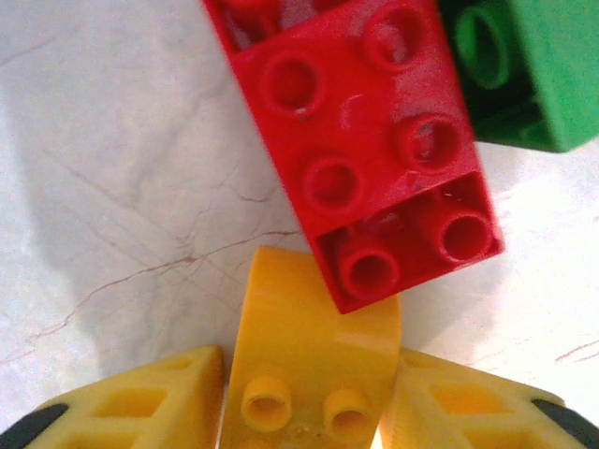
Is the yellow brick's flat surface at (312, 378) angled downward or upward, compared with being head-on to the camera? downward
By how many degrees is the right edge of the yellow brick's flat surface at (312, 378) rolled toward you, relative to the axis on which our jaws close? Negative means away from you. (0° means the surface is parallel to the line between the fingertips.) 1
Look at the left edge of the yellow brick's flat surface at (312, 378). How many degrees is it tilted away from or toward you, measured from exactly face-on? 1 deg toward me
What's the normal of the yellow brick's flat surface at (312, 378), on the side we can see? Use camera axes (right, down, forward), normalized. [-0.01, 0.23, -0.97]
